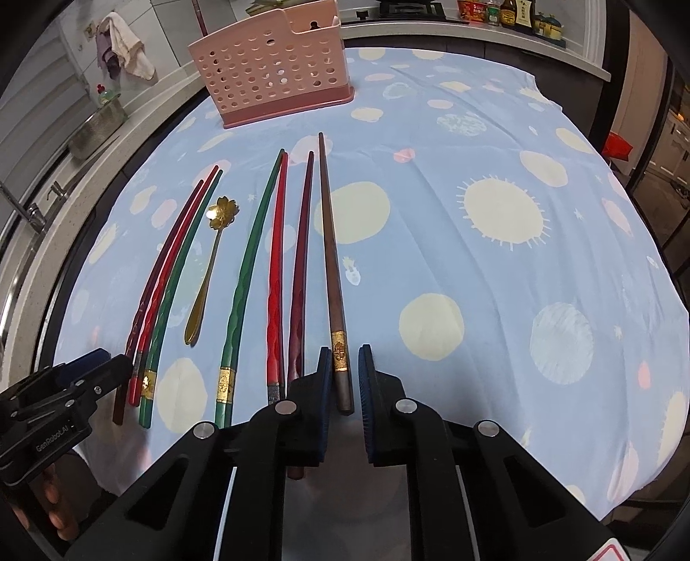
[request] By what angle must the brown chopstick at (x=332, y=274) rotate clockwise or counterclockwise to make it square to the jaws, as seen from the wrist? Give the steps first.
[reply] Ends: upper (x=321, y=132); lower (x=346, y=415)
Axis, lower to upper (right, down, forward): (-0.10, -0.85, 0.52)
Fingers: (0.00, -0.22, 0.98)
Result: Turn it 8° clockwise
